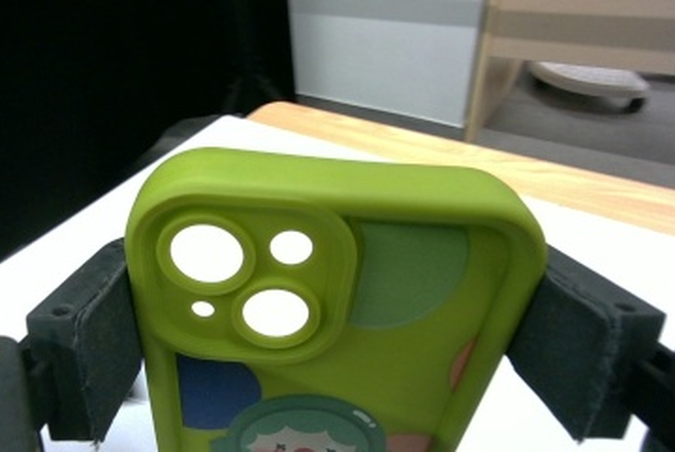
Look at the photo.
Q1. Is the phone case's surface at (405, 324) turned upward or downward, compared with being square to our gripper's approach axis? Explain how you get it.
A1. Normal (right, down, forward): [0.10, 0.46, -0.88]
Fingers: [-0.13, -0.31, 0.94]
Result: Downward.

